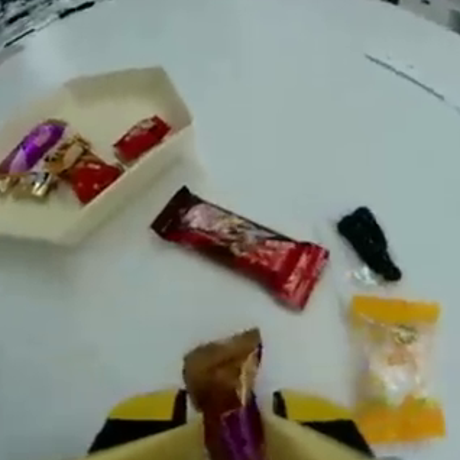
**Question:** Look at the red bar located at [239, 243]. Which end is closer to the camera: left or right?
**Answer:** the right end

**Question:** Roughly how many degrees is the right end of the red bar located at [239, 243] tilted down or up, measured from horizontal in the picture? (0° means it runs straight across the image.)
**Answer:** down by 26°

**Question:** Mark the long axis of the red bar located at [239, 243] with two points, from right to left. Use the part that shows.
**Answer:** [317, 283] and [161, 205]

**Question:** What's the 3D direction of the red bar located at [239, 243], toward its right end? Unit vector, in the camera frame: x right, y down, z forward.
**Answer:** [0.86, 0.42, -0.30]

